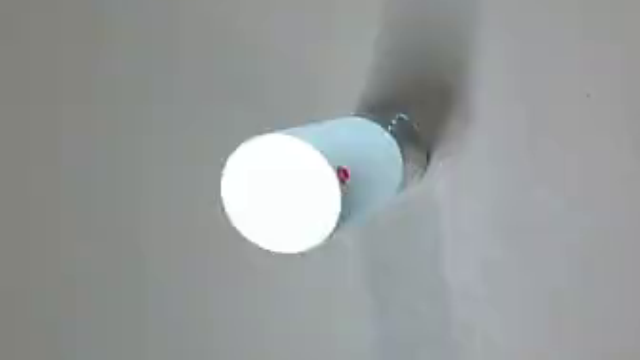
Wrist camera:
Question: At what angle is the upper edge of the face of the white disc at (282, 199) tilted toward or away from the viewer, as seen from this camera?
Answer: 9° toward

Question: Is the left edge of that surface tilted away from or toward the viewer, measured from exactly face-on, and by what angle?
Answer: 21° away

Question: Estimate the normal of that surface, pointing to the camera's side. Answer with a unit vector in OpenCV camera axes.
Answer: [-0.32, 0.11, -0.94]

